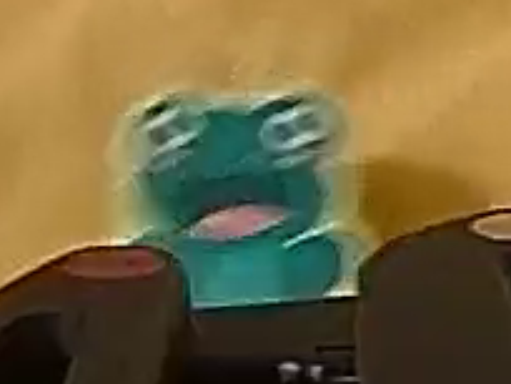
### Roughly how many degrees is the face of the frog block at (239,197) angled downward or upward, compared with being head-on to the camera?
up by 28 degrees

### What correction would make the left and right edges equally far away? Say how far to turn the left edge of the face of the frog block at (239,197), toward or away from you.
turn it toward me by 5 degrees

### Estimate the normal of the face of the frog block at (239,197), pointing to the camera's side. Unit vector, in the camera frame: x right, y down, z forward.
[-0.07, -0.47, -0.88]

